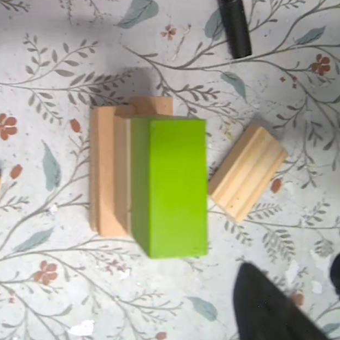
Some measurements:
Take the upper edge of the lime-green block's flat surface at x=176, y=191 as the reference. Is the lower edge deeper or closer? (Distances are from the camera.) deeper
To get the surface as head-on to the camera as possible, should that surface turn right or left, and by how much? turn it left by 24 degrees
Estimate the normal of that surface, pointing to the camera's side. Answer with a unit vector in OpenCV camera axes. x=0.38, y=0.17, z=-0.91
